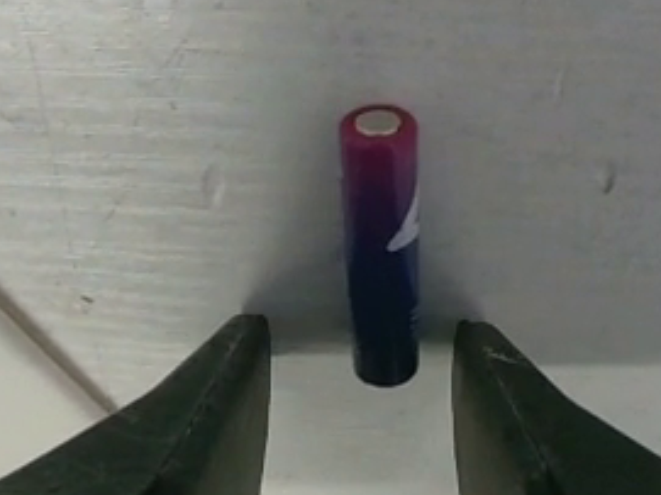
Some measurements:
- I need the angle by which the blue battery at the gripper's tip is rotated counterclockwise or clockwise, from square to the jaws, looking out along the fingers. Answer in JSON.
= {"direction": "CCW", "degrees": 2}
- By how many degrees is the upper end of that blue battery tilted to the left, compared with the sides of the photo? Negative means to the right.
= 1
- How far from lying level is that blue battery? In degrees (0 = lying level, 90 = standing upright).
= 0°
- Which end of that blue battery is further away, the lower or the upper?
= lower
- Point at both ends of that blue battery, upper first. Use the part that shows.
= 380,105 and 386,386
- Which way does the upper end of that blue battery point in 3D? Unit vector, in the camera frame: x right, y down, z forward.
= x=-0.05, y=-0.79, z=-0.61
